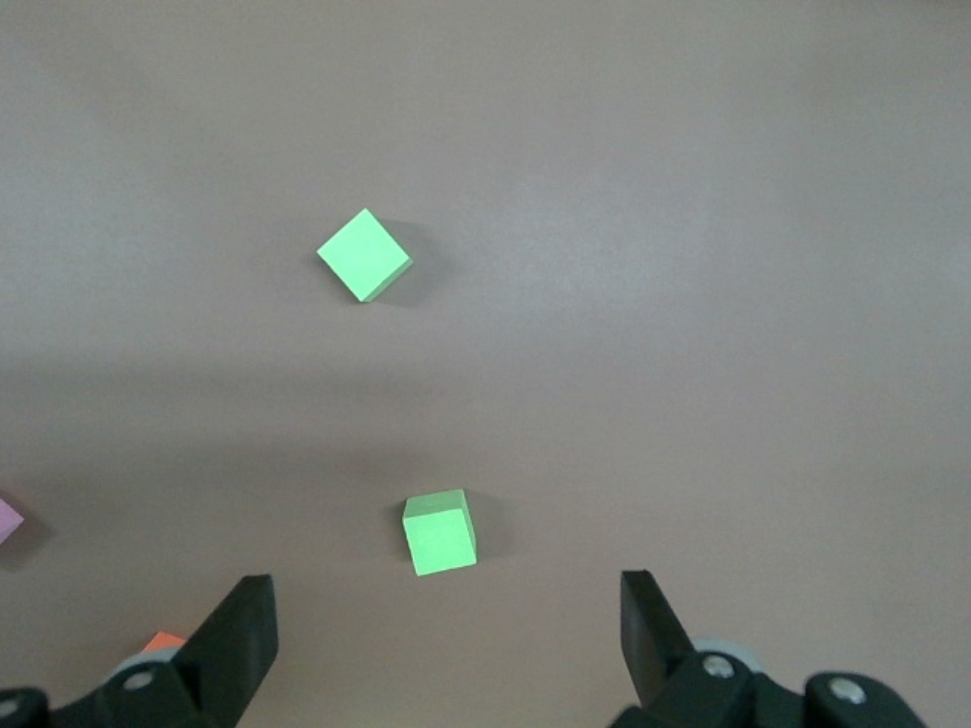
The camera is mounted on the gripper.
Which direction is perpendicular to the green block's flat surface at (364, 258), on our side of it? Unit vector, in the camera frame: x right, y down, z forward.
[-0.03, 0.13, -0.99]
